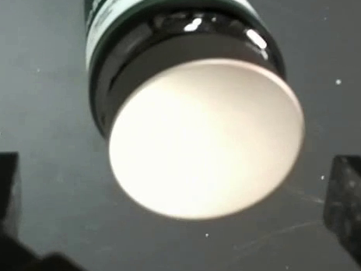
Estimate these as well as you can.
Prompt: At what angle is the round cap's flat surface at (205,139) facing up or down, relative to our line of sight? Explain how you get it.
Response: Normal (right, down, forward): x=0.14, y=0.53, z=-0.84
Result: Down by 33 degrees.

